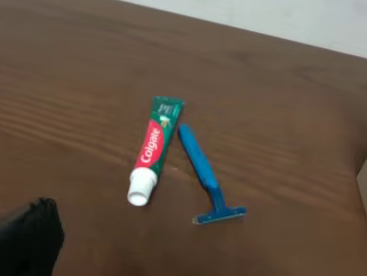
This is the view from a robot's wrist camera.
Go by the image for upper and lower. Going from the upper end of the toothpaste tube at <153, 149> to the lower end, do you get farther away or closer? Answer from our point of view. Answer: Closer
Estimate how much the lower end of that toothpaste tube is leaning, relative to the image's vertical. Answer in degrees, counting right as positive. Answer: -17
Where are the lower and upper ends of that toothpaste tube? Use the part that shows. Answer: <136, 205> and <169, 96>
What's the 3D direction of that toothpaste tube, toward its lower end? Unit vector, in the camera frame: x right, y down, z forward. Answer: (-0.12, 0.62, -0.78)
